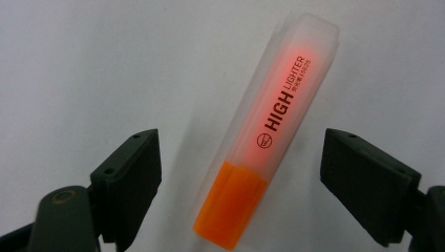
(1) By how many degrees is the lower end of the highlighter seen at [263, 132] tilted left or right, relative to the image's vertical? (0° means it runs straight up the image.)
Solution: 24 degrees left
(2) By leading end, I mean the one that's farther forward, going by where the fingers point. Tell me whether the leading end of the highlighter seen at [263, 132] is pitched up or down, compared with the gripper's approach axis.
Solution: up
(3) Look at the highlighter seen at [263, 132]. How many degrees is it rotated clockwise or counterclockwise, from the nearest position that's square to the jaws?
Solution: 25 degrees clockwise
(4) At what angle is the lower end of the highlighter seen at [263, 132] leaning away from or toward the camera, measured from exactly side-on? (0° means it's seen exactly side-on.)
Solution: 3 degrees toward
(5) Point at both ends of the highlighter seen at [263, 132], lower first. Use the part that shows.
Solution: [213, 243] and [315, 16]
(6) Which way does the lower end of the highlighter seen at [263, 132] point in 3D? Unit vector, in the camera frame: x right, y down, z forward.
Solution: (-0.41, 0.91, 0.00)
